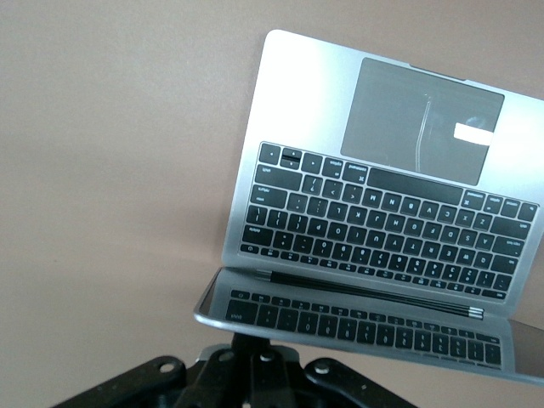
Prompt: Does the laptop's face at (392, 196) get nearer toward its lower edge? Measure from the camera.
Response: No

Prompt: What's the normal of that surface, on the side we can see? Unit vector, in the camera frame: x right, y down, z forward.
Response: x=0.07, y=0.17, z=-0.98

